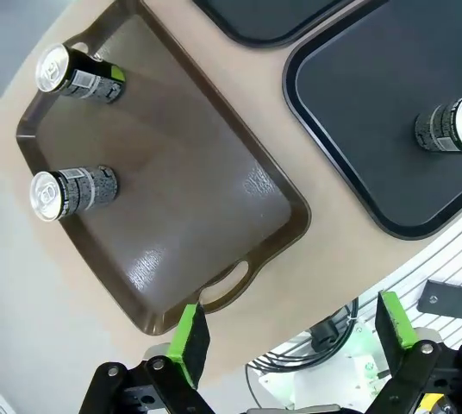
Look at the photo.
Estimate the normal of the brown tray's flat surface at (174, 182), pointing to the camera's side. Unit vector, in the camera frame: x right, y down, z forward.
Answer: (-0.23, 0.18, -0.96)
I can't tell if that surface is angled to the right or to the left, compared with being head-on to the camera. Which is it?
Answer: Left.
